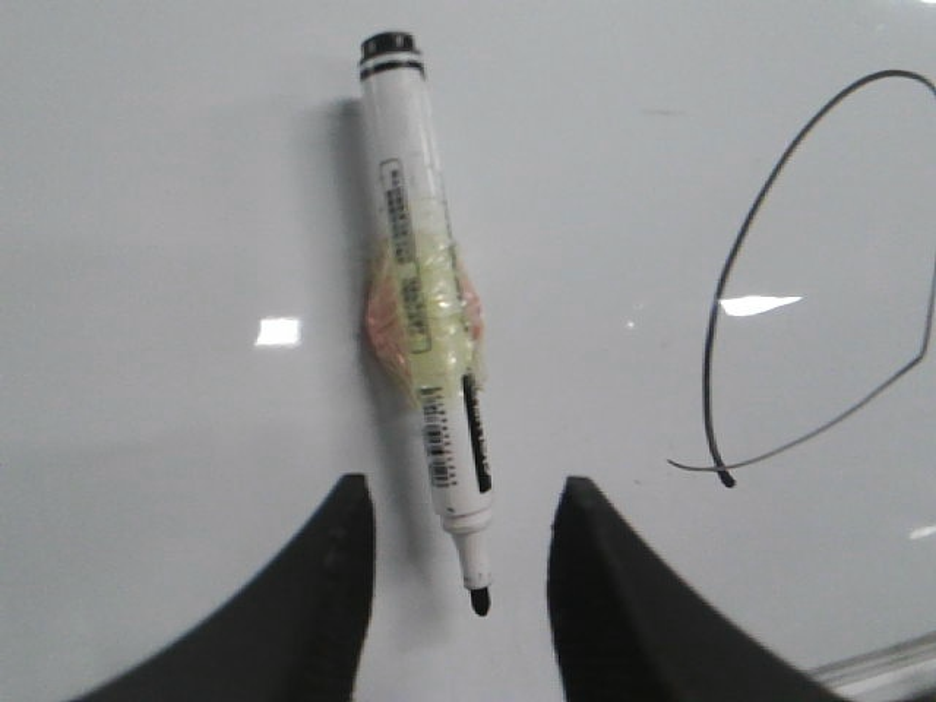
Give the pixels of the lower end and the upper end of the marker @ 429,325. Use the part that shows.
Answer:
482,615 and 376,33
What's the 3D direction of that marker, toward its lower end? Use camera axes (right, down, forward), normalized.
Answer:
(0.18, 0.98, 0.09)
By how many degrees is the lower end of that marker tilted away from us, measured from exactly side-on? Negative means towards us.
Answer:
3
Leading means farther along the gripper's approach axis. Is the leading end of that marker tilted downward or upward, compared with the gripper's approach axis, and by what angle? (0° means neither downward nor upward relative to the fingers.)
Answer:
72 deg up
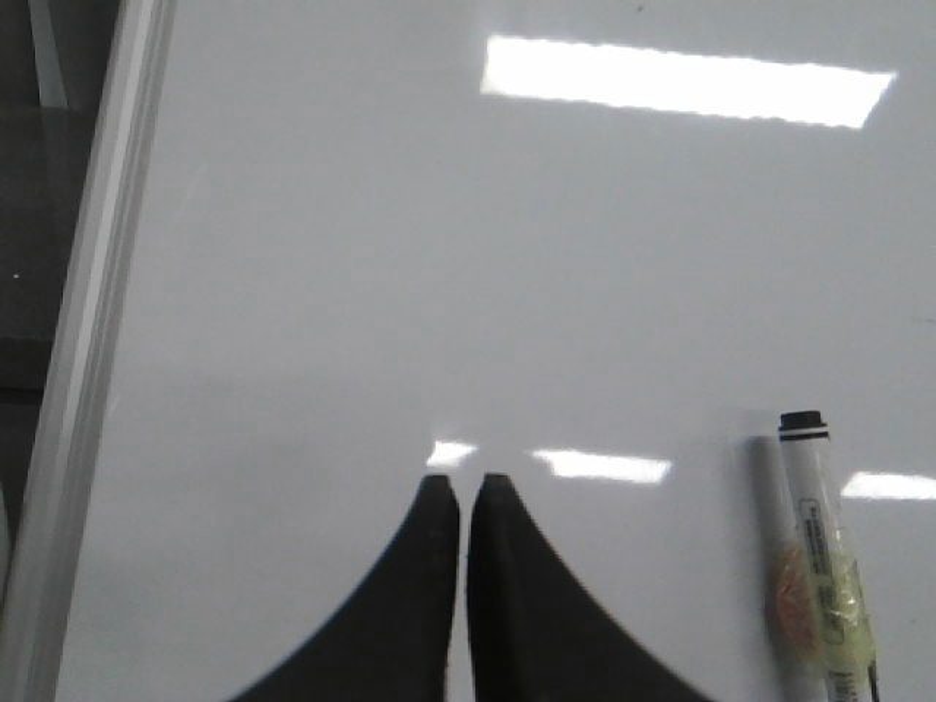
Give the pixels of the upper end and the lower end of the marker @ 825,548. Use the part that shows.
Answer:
795,412 and 856,701
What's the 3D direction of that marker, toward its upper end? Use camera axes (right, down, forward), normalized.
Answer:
(-0.10, -0.97, 0.21)
